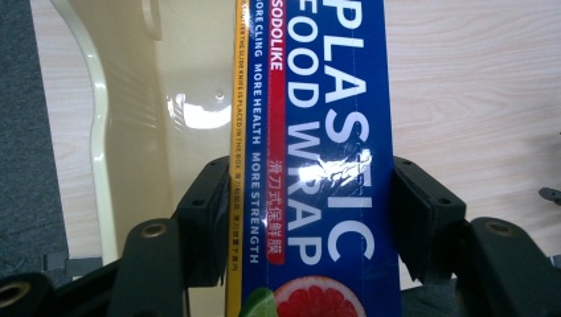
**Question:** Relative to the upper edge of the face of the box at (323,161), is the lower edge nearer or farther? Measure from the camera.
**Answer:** nearer

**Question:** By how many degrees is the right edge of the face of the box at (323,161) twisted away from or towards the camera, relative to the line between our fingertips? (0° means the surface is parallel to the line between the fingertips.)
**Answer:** away from the camera by 6 deg

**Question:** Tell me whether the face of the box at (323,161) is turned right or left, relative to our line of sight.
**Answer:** right

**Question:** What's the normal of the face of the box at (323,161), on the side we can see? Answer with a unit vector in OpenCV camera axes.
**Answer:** x=0.10, y=-0.19, z=-0.98

